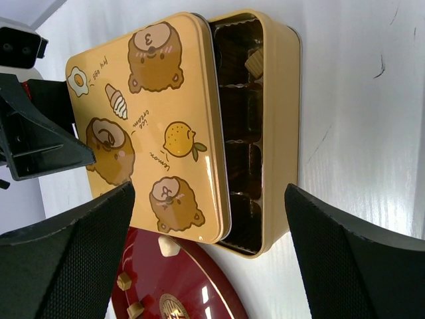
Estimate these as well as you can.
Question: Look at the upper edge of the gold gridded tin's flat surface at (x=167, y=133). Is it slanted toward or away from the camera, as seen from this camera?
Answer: Toward.

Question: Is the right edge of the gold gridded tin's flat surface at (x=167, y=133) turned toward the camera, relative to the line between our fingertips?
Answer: Yes.

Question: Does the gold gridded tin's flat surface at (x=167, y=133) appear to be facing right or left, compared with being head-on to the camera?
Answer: Left.

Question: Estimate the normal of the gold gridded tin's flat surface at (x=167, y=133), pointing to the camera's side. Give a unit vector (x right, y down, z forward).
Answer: x=-0.55, y=0.23, z=-0.80

